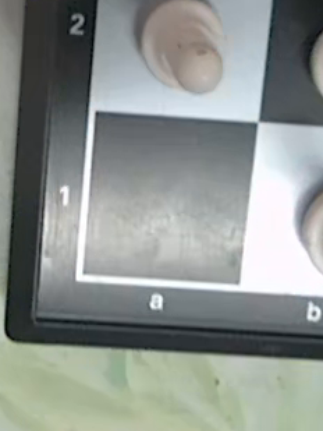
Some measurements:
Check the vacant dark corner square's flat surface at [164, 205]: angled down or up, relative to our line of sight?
Down
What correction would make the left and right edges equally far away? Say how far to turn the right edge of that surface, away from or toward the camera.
Turn it 7° toward the camera
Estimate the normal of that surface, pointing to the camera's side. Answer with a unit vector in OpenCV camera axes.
x=0.11, y=0.37, z=-0.92
